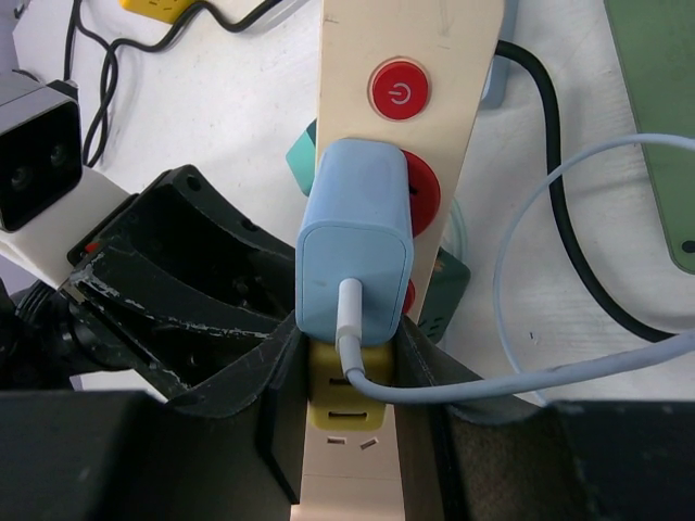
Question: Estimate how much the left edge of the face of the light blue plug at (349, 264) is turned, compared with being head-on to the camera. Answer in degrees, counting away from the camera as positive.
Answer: 2

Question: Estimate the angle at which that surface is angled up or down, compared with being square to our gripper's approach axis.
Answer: 17 degrees up

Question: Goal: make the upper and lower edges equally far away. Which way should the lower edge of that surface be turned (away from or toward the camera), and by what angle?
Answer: Turn it 32 degrees toward the camera

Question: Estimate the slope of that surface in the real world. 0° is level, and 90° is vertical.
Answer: 43 degrees

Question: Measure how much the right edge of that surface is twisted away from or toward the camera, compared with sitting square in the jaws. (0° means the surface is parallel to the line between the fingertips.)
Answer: 1 degree toward

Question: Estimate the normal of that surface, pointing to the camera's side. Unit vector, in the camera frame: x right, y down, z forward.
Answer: x=-0.03, y=0.53, z=-0.85

